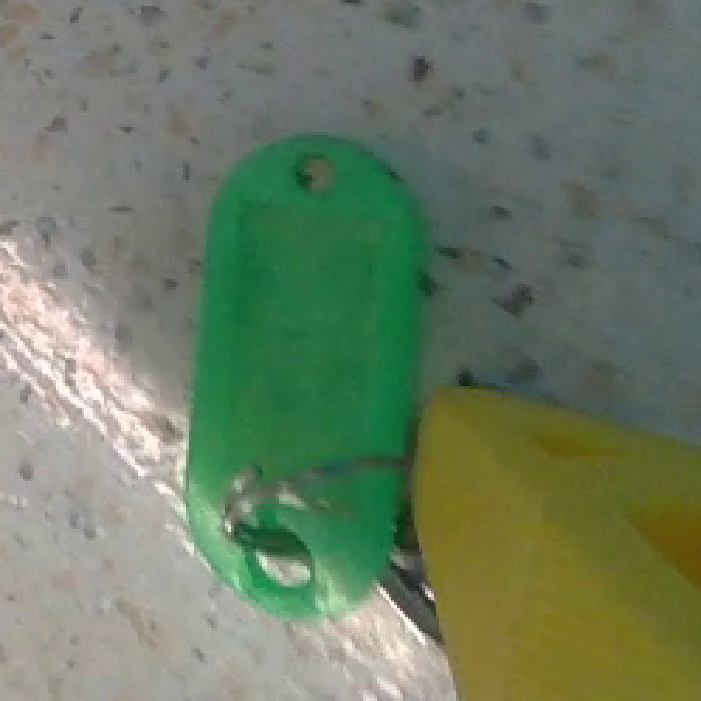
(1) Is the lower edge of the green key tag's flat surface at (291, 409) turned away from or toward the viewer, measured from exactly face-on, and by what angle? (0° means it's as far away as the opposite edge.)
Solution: 15° away from the viewer
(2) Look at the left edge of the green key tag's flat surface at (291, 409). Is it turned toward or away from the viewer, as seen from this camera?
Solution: away from the viewer
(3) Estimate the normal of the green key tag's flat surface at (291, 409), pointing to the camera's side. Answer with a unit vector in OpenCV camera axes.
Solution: [-0.18, 0.20, -0.96]
